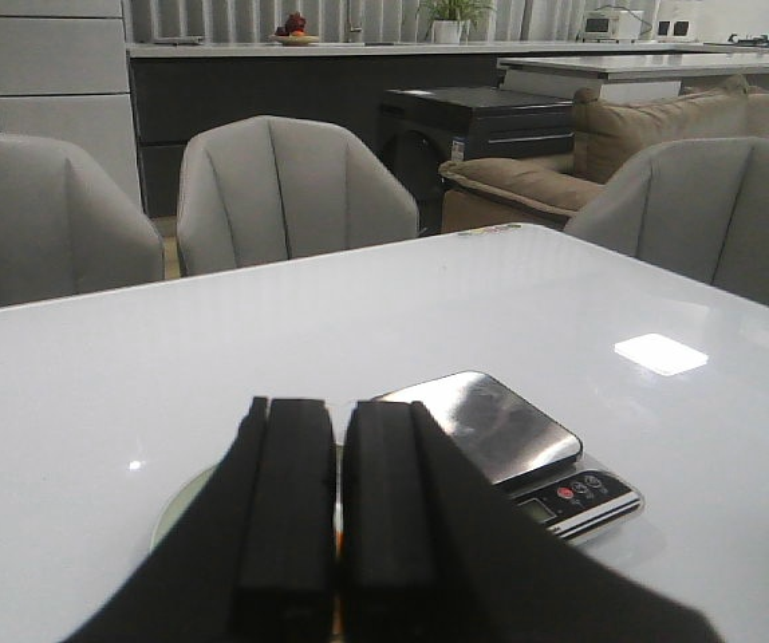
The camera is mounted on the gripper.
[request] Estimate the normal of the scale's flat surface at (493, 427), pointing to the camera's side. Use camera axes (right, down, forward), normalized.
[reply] [0.05, -0.90, -0.43]
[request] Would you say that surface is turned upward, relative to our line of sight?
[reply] yes
